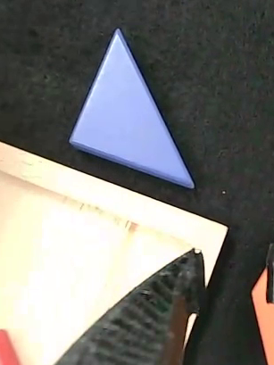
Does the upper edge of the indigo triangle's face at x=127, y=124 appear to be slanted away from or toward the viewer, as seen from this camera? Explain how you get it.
Normal (right, down, forward): [-0.17, -0.18, -0.97]
Result: away
